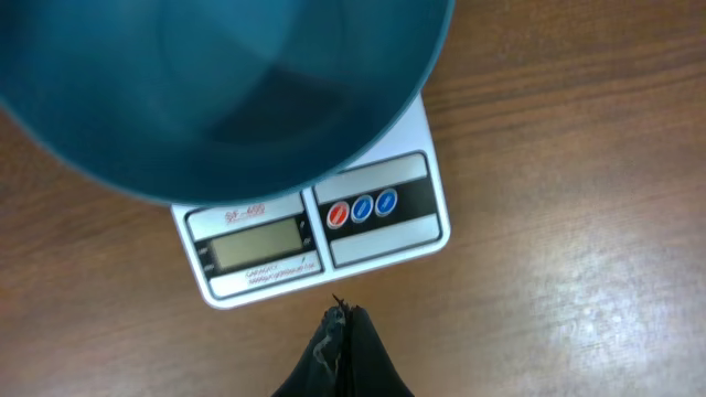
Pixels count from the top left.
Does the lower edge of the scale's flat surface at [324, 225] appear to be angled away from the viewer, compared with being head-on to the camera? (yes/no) Yes.
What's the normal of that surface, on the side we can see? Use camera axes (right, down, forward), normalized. (0.08, 0.17, -0.98)
